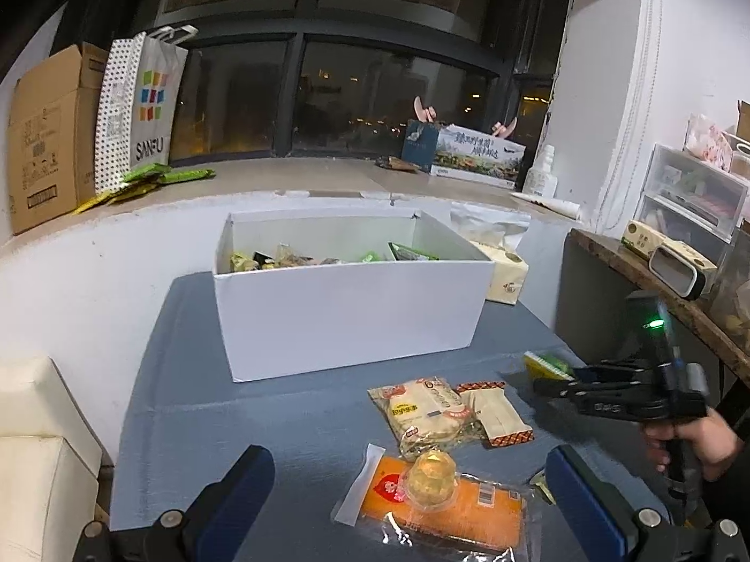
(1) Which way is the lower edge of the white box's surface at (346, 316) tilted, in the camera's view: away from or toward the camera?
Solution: Away
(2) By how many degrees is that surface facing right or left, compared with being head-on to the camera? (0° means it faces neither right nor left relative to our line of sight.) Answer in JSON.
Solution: {"direction": "right", "degrees": 18}
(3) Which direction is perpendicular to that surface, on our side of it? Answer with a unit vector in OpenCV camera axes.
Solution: [0.32, 0.47, -0.82]
